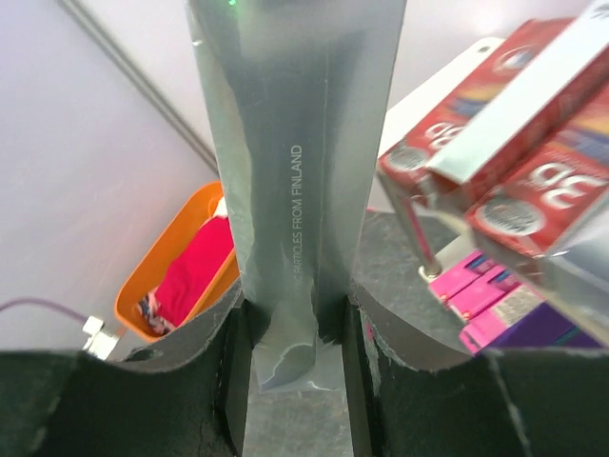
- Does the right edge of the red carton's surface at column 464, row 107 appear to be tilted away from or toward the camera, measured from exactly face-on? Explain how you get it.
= Normal (right, down, forward): x=-0.53, y=-0.59, z=-0.61
Result: Toward the camera
